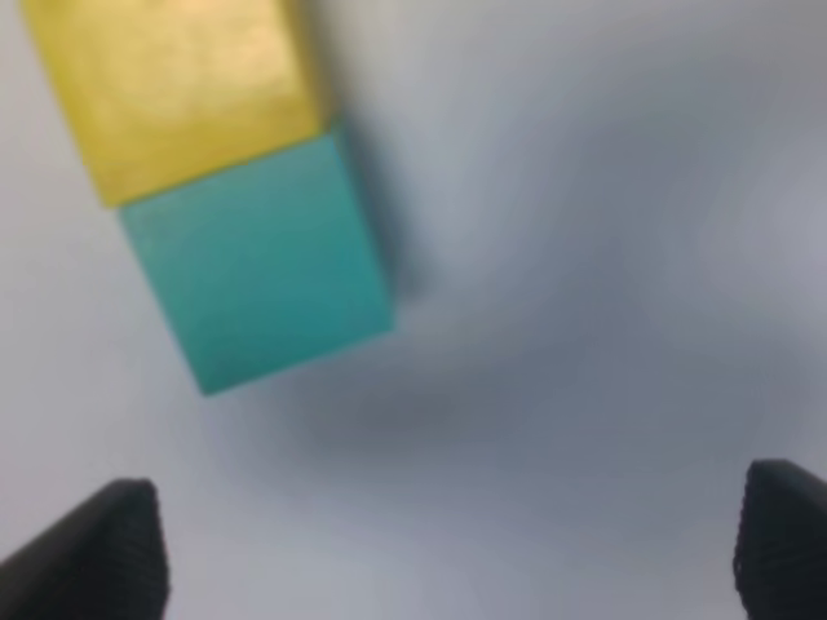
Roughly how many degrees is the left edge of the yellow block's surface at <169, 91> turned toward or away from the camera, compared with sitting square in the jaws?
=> 5° toward.
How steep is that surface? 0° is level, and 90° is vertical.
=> 1°.
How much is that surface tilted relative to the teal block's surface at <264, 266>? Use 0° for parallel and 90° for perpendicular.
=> 0°.
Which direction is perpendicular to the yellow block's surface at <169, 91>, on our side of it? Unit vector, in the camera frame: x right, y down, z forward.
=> (0.10, 0.30, -0.95)
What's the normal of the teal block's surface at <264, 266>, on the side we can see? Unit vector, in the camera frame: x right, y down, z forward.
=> (0.10, 0.31, -0.95)
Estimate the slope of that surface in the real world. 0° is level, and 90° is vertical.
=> 1°.
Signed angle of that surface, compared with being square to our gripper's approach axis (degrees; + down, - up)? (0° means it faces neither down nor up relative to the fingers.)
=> -4
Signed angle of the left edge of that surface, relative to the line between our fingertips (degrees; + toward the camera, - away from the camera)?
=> 6
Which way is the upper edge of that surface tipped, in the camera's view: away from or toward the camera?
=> Toward.
